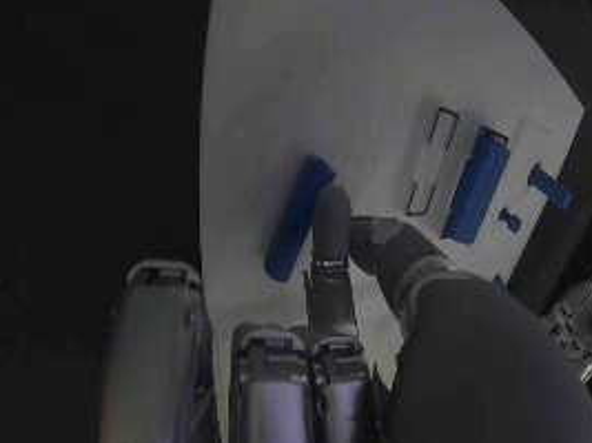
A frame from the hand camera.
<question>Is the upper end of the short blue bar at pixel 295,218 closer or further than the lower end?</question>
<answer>Closer.</answer>
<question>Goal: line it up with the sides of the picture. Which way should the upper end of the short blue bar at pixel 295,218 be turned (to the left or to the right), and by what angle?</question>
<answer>Turn it left by 21°.</answer>
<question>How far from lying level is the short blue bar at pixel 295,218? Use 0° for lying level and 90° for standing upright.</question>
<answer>2°.</answer>
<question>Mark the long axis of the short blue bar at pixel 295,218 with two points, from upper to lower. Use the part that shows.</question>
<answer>320,158 and 273,279</answer>
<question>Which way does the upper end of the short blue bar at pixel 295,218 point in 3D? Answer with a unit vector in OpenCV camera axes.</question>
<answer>x=0.42, y=-0.87, z=-0.26</answer>
